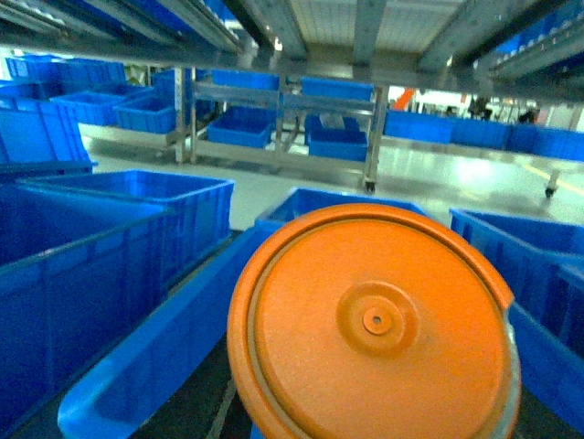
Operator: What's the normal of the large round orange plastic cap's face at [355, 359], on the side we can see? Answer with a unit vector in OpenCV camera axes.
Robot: [0.00, -0.29, -0.96]
